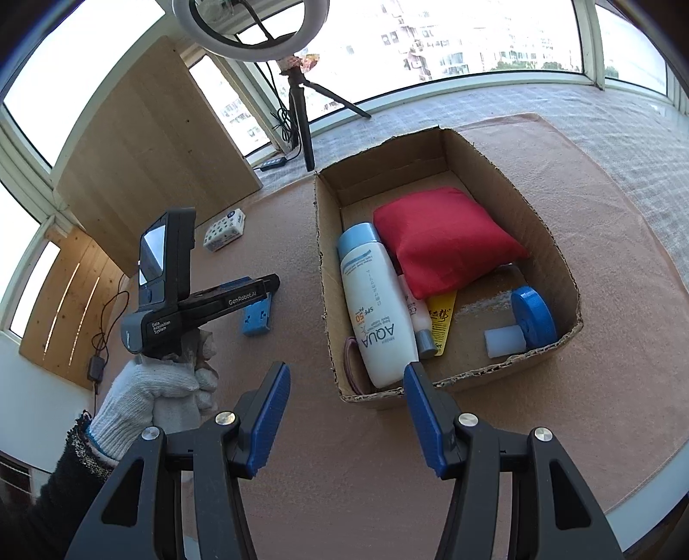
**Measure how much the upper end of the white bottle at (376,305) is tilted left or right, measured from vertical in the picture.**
left by 14°

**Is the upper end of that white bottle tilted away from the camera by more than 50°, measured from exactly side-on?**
no

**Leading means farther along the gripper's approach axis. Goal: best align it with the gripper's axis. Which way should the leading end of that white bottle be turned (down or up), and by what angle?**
turn it down by 44°

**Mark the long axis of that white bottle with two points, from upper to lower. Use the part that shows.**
(355,224) and (396,387)

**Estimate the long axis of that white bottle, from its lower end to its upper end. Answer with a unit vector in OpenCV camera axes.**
(-0.16, -0.80, 0.58)

